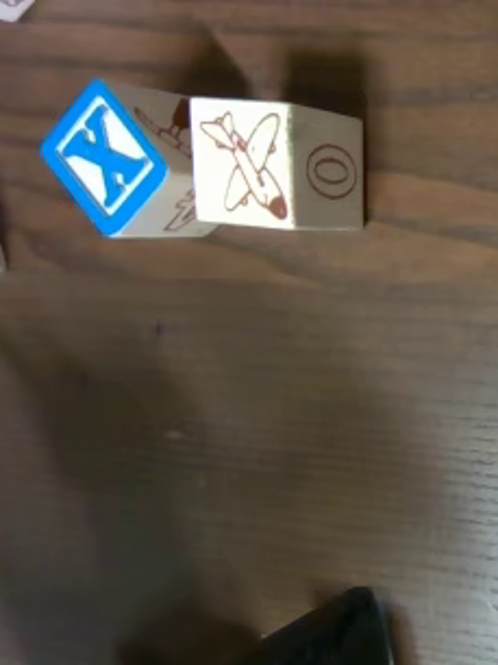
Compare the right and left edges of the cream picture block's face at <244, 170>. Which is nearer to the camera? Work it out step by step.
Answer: Normal (right, down, forward): [-0.68, 0.15, -0.72]
Result: the right edge
